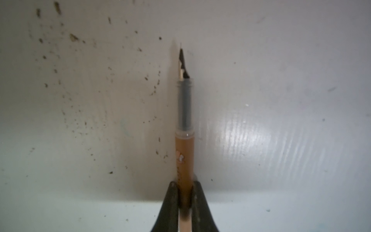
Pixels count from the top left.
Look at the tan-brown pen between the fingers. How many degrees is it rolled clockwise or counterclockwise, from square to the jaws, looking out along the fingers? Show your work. Ends: upper <183, 48>; lower <185, 231>
Axis, lower to upper (right, down, forward): x=-0.01, y=-0.97, z=-0.23
Fingers: x=-0.01, y=-0.45, z=0.89
Result: 0 degrees
